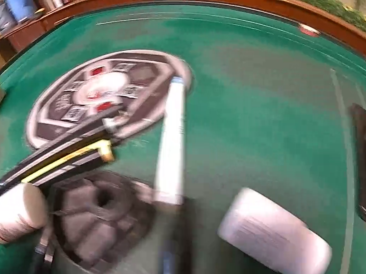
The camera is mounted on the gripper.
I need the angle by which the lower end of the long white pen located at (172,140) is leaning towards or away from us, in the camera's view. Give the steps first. Ends: lower (167,205); upper (178,76)
Axis, upper to lower (right, down, forward): (-0.04, 0.75, -0.66)
Result: 45° towards
